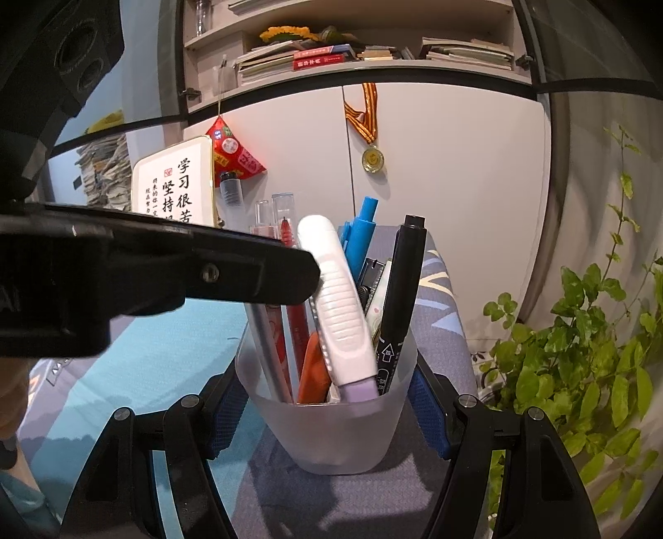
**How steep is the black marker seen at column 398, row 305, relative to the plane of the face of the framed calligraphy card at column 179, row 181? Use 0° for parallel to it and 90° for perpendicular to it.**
10°

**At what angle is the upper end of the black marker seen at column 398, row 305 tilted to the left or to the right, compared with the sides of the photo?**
Right by 12°

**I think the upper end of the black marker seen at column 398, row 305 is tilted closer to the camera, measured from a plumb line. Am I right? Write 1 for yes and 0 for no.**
0

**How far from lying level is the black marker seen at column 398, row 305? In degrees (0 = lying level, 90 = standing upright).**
70°

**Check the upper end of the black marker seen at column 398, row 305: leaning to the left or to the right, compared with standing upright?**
Right

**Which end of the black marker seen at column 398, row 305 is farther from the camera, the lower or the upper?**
Lower

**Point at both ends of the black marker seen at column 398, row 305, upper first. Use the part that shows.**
column 414, row 216 and column 377, row 394

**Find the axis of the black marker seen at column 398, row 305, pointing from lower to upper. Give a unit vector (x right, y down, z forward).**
[0.11, -0.97, -0.22]

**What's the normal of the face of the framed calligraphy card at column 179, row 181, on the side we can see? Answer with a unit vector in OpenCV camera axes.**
[0.04, 0.05, -1.00]

